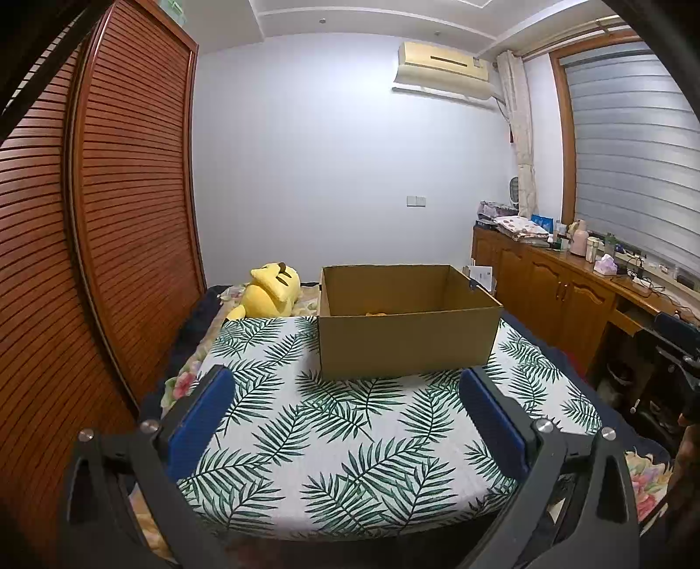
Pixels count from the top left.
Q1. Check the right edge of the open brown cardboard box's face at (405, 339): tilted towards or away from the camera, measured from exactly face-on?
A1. away from the camera

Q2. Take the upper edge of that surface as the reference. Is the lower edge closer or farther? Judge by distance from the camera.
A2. farther

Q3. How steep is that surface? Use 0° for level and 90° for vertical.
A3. 88 degrees

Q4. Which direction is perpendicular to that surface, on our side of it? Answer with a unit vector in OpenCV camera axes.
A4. (0.08, 0.40, -0.91)

